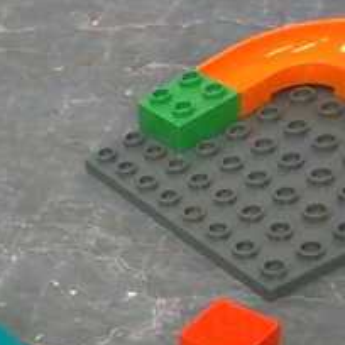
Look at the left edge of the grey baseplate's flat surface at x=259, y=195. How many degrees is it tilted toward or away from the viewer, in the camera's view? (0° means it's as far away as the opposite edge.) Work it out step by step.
Normal (right, down, forward): [-0.06, -0.69, -0.72]
Result: 0°.

